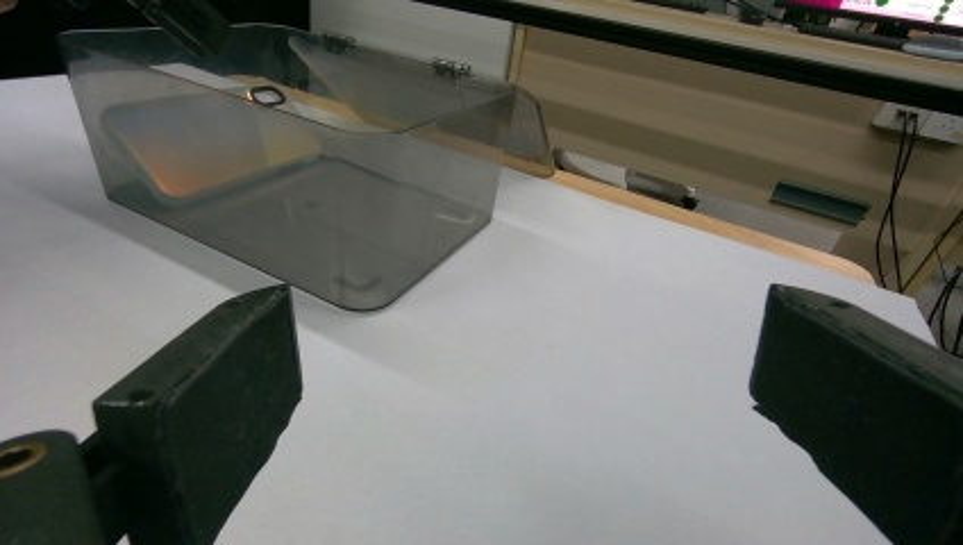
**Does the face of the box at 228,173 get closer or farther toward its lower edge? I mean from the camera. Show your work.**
Normal (right, down, forward): (-0.44, 0.45, -0.78)
Result: Farther

